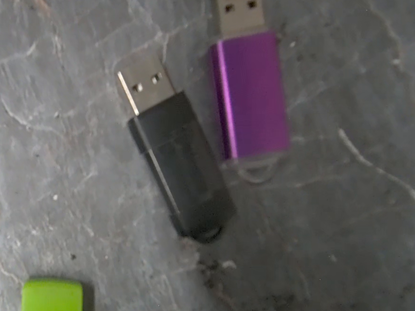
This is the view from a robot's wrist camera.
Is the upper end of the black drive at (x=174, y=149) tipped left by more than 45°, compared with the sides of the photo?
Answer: Nope.
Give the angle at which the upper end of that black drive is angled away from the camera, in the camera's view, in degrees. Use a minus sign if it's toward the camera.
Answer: 3
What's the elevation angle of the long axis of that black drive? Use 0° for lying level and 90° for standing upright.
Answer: 3°.
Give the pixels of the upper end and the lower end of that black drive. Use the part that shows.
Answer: (x=133, y=58) and (x=215, y=240)
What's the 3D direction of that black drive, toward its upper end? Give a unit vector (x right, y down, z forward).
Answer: [-0.42, -0.91, -0.01]
